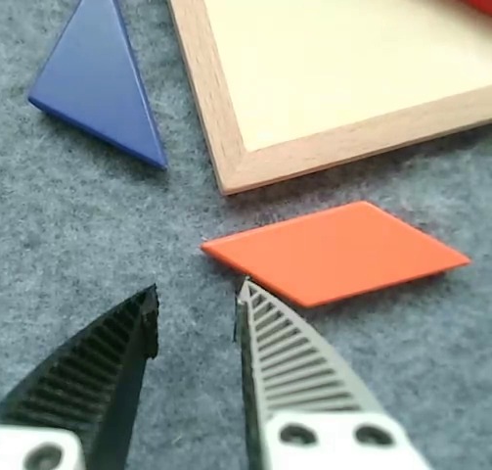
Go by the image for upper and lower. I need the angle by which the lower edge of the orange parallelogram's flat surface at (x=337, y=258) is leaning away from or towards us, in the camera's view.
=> Towards us by 4 degrees
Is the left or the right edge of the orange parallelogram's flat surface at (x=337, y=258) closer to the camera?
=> The left edge
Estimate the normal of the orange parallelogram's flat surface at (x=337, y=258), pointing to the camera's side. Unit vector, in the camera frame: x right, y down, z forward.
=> (0.12, -0.12, -0.99)
